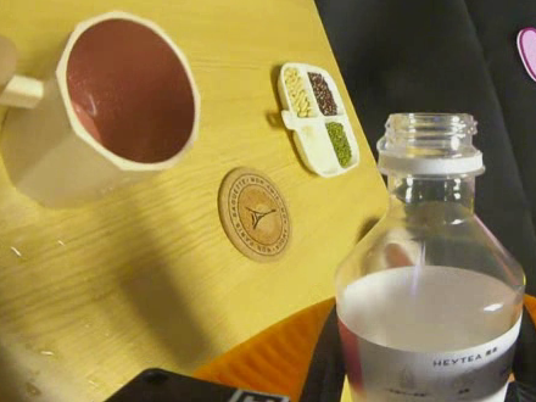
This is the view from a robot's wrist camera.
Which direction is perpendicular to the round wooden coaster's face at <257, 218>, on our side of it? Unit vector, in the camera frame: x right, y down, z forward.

(0.71, -0.30, -0.64)

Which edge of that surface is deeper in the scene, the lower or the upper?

the upper edge

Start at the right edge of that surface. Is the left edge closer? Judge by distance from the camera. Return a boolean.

true

